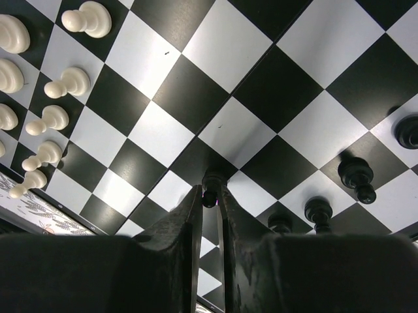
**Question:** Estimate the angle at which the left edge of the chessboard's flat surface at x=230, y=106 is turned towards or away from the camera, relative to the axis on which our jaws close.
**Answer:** Away from the camera by 12 degrees

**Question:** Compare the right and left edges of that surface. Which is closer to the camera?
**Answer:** The right edge

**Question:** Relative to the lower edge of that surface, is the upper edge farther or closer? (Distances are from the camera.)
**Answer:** Closer

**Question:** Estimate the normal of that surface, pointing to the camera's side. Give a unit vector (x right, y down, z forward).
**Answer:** x=-0.22, y=0.48, z=-0.85

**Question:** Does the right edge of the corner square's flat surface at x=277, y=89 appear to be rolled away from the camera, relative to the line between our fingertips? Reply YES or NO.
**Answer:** NO

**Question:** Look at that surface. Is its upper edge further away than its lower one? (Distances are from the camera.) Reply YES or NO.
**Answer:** NO

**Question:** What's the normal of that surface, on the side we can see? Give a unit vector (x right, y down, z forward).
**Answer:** x=-0.22, y=0.47, z=-0.86

